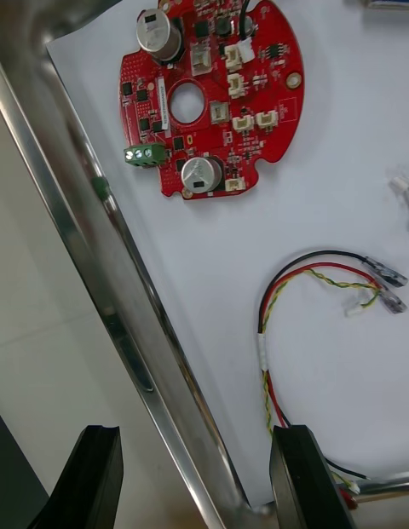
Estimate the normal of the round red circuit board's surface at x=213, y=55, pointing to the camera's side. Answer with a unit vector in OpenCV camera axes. [-0.30, 0.26, -0.92]
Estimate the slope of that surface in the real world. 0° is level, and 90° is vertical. 9 degrees
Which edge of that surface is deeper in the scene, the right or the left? the left edge
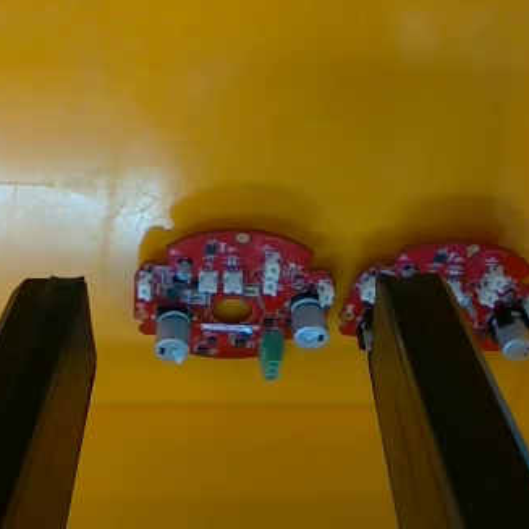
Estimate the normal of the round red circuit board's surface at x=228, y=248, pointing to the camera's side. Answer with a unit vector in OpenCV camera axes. [0.06, 0.76, -0.65]
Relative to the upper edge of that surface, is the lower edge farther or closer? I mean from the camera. farther
